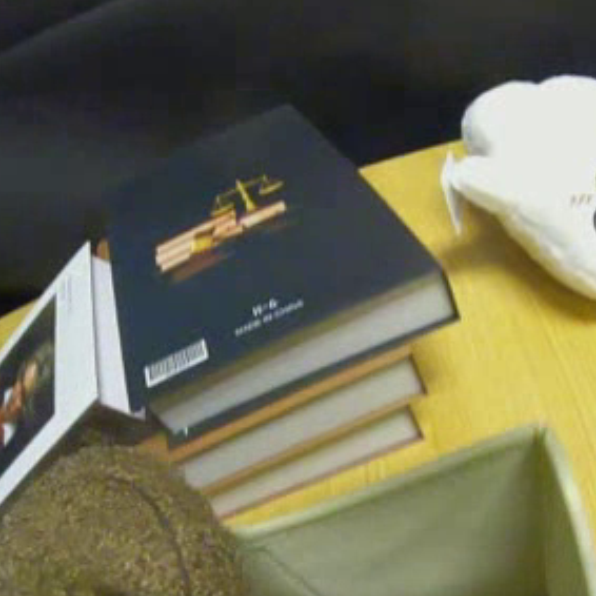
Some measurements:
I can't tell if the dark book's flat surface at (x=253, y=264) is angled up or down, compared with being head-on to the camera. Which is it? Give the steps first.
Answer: Normal (right, down, forward): x=-0.38, y=-0.68, z=-0.62
Result: up
